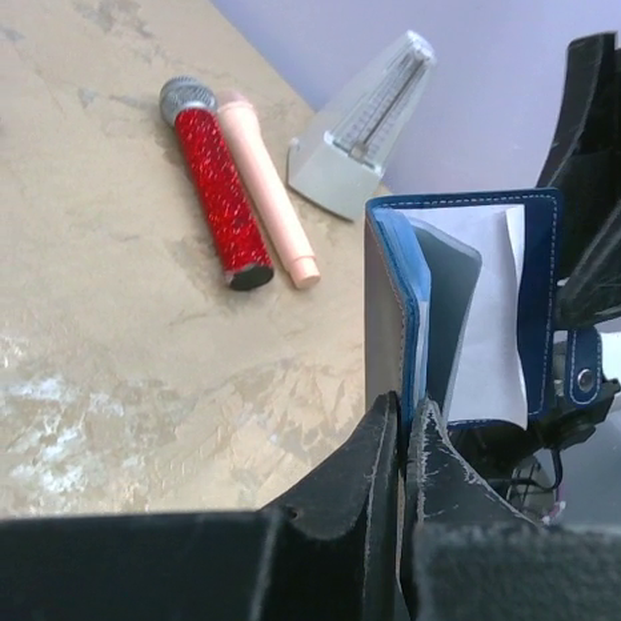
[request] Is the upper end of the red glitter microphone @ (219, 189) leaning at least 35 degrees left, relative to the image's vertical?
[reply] Nope.
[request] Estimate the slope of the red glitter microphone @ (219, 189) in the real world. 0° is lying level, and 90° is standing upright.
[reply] 2 degrees.
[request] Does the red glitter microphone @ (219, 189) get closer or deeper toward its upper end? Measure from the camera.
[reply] Deeper.
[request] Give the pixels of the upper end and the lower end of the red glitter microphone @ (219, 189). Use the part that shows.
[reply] (178, 77) and (256, 287)
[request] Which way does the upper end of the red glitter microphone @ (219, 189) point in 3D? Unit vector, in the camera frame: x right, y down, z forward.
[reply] x=-0.33, y=-0.84, z=0.43
